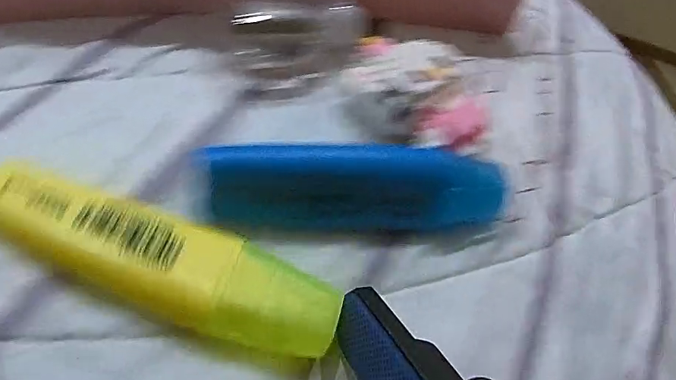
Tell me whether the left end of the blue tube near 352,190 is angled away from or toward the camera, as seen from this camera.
toward the camera
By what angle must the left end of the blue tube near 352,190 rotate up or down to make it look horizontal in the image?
0°
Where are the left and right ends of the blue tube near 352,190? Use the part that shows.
194,187 and 507,189
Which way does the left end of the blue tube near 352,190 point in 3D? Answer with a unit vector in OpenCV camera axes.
x=-0.96, y=-0.01, z=-0.30
